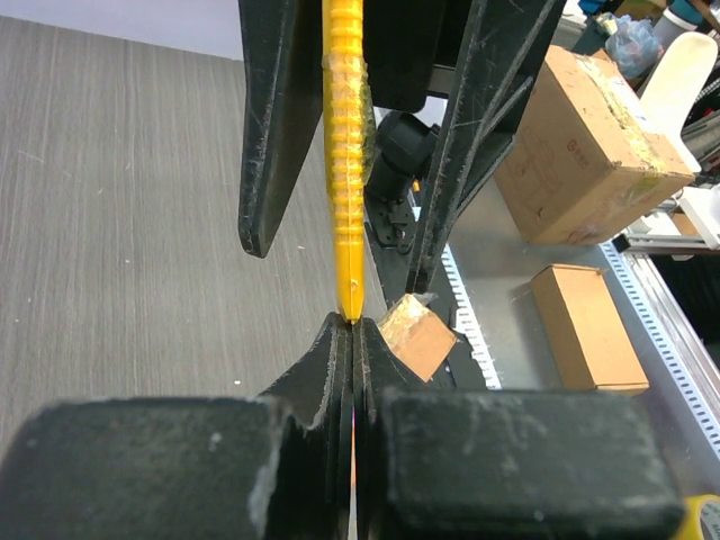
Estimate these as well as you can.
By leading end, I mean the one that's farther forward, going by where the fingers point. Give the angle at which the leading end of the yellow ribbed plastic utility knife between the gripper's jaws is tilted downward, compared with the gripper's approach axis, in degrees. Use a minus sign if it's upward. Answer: -56
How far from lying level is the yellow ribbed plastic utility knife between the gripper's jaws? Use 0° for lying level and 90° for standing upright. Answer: 44 deg
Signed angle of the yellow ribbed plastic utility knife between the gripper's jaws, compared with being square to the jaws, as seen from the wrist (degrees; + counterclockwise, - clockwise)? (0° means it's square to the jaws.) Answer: 2
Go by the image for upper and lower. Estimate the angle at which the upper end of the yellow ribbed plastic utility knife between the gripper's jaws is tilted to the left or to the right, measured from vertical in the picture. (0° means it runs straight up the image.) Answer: 2 deg left
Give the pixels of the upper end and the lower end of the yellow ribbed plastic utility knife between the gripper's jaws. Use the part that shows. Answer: (341, 0) and (350, 321)
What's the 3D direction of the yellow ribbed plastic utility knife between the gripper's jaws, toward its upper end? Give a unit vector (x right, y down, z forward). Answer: (-0.02, -0.96, -0.28)
